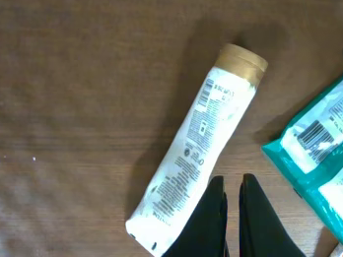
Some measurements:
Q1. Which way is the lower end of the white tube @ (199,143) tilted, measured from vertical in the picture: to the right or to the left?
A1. to the left

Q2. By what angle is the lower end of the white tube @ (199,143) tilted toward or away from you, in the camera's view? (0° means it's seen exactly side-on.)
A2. away from me by 14°

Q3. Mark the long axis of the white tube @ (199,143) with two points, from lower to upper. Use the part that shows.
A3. (144,251) and (246,50)

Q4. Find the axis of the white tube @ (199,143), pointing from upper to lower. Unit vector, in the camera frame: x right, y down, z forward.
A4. (-0.43, 0.88, 0.21)

